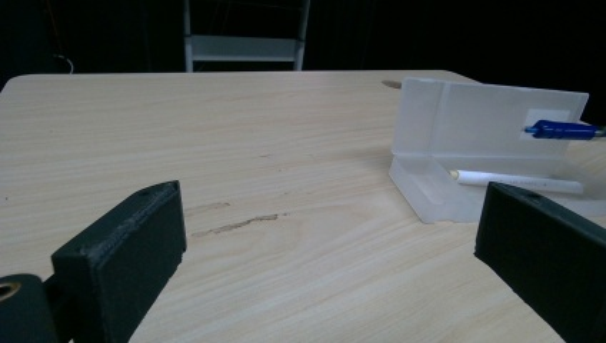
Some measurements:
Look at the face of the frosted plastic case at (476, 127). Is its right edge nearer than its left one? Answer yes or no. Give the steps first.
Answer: Normal (right, down, forward): [0.22, 0.41, -0.89]
Result: No
